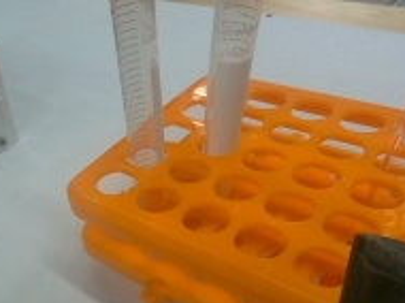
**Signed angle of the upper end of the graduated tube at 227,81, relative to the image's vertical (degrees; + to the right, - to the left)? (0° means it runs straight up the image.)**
6

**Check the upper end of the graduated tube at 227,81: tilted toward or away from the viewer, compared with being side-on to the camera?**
Toward.

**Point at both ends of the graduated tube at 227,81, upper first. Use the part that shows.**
236,0 and 219,155

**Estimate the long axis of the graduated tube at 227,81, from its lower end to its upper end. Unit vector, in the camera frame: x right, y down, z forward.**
x=0.04, y=-0.83, z=-0.55

